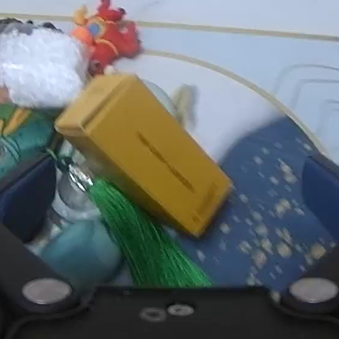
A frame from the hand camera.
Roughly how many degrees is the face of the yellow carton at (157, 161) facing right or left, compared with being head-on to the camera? right by 34 deg
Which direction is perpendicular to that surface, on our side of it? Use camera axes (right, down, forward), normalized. (0.57, 0.15, -0.81)
